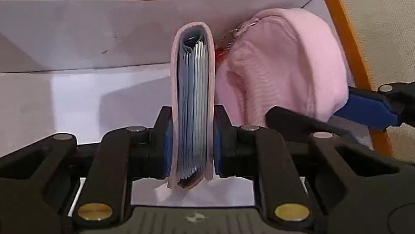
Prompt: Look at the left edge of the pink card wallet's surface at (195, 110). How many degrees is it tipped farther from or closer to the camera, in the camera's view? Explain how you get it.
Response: Normal (right, down, forward): x=-0.03, y=-0.05, z=-1.00
Result: Farther from the camera by 4 degrees

